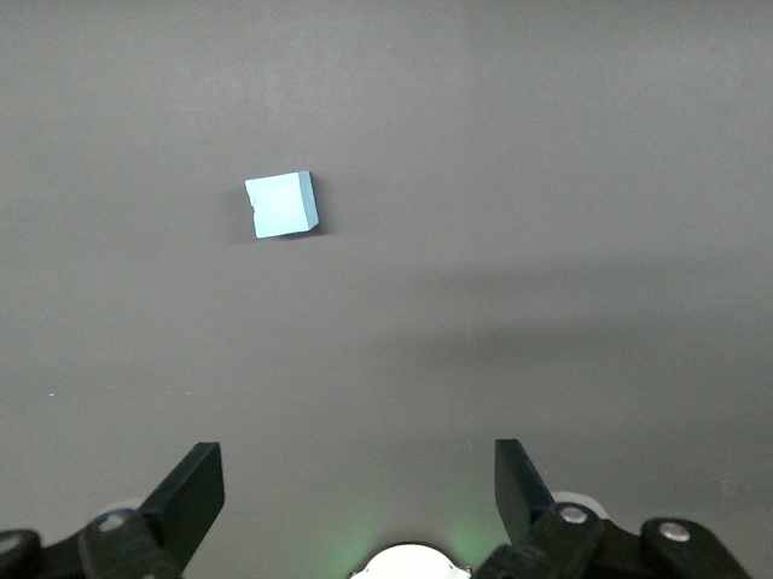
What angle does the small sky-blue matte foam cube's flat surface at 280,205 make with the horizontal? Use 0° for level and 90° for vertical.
2 degrees

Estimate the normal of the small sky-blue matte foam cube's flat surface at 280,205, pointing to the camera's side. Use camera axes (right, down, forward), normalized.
[-0.03, 0.24, -0.97]

